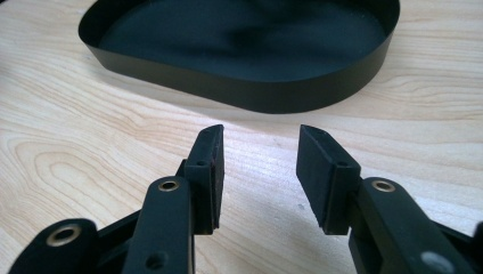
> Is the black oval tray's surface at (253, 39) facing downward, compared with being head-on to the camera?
nope
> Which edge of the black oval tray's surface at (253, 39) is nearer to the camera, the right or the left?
the right edge
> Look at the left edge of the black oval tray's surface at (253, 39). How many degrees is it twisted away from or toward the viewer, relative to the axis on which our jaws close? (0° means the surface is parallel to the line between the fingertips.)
12 degrees away from the viewer
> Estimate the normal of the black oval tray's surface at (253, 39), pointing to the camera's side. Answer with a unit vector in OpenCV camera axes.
(-0.20, -0.56, -0.80)
